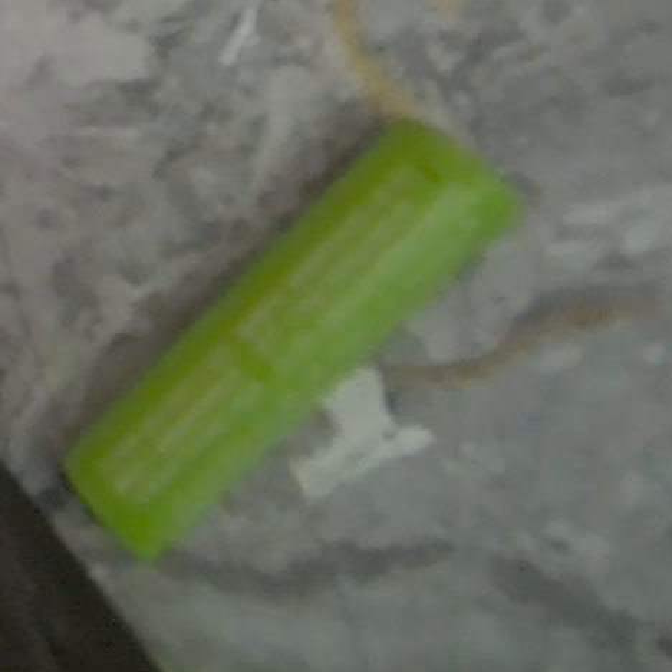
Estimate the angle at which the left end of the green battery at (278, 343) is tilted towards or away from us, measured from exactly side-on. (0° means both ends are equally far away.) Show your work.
Ends: left (97, 518); right (474, 155)
Axis, right to left (right, down, forward): x=-0.70, y=0.72, z=0.02
Result: 3 degrees away from us
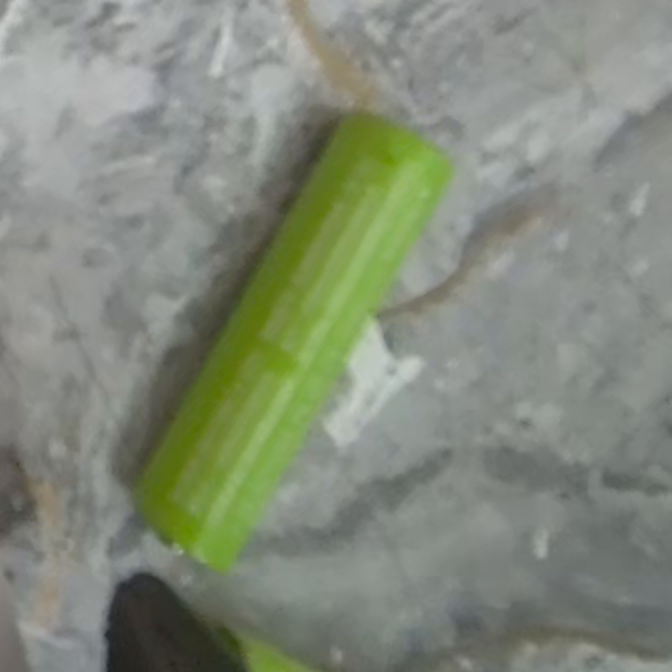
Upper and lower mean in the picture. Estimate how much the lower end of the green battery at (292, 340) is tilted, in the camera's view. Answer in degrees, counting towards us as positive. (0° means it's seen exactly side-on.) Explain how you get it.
Ends: lower (177, 548); upper (409, 130)
Axis, upper to lower (right, down, forward): x=-0.50, y=0.87, z=0.01
Result: -2
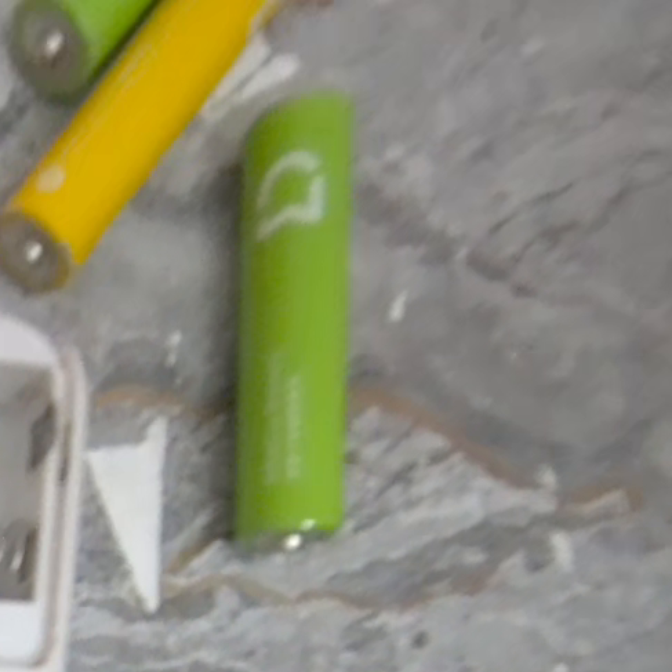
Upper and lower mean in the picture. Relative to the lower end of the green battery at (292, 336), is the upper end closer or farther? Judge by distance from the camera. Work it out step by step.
Ends: upper (300, 97); lower (286, 543)
Axis, lower to upper (right, down, forward): x=-0.09, y=-0.94, z=0.34
Result: farther
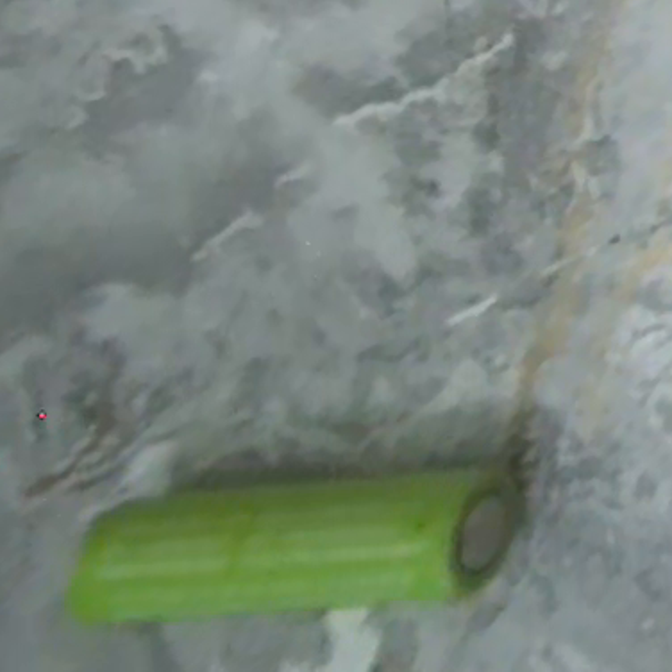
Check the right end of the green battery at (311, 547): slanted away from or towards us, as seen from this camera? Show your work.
Ends: right (516, 530); left (75, 566)
Axis, left to right (right, down, forward): x=0.74, y=0.04, z=-0.67
Result: towards us
